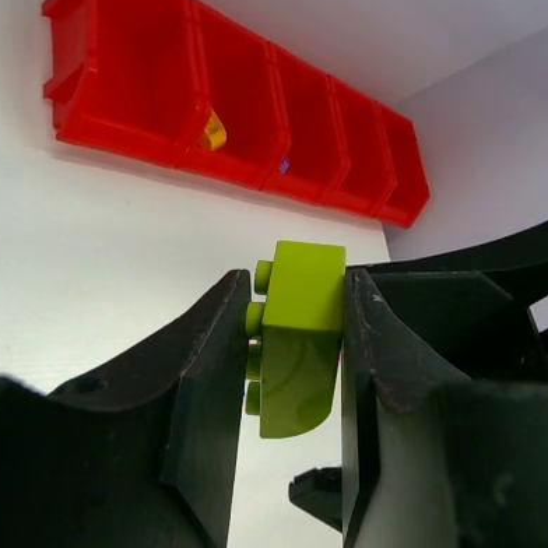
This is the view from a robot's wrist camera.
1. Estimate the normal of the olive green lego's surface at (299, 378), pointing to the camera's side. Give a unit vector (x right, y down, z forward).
(-0.09, 0.61, -0.79)
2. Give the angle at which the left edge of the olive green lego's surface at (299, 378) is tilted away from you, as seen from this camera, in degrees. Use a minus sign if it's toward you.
4
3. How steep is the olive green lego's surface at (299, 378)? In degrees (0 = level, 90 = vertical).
74 deg
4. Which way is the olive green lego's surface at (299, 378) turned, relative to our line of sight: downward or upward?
down
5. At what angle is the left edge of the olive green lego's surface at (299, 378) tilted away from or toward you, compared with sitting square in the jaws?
away by 2 deg
